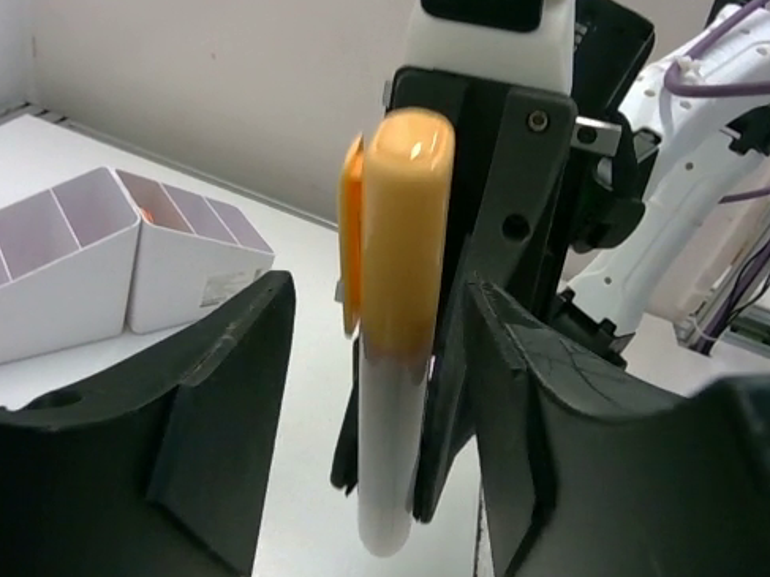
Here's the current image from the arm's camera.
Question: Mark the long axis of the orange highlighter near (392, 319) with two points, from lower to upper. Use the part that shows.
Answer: (387, 556) and (397, 107)

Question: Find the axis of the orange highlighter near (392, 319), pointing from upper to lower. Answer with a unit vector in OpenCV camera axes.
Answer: x=-0.01, y=0.77, z=0.64

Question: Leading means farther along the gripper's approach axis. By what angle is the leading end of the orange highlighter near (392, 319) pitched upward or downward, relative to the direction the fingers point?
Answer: 72 deg up

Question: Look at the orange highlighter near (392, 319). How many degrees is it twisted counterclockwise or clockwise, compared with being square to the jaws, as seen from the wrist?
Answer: 2 deg CW

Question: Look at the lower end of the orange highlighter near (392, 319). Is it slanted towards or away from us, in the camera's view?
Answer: away

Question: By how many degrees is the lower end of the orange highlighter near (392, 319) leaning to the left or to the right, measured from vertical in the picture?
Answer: 1 deg left

